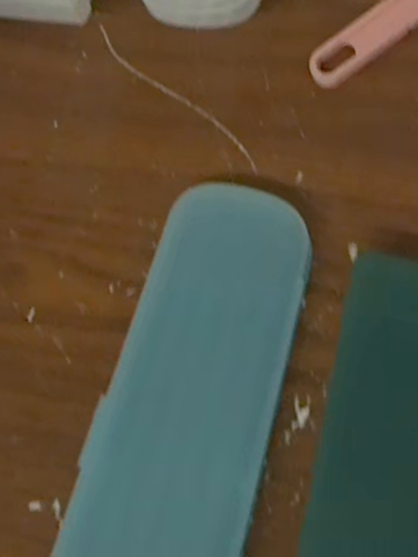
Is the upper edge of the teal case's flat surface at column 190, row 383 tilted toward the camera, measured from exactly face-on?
nope
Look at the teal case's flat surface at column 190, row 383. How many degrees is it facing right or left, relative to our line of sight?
14 degrees left
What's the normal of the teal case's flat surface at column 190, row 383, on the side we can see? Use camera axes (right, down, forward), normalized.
(-0.22, -0.30, -0.93)
